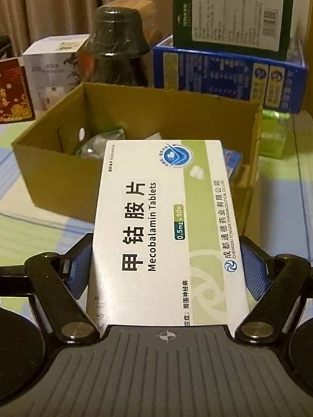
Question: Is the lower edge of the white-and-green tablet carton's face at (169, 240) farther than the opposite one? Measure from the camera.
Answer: no

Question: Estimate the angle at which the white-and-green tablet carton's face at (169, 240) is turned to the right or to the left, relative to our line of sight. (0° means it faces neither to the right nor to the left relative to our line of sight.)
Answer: 0 degrees

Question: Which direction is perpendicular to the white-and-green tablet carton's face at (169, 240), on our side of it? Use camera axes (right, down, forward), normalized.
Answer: (-0.03, -0.55, -0.83)

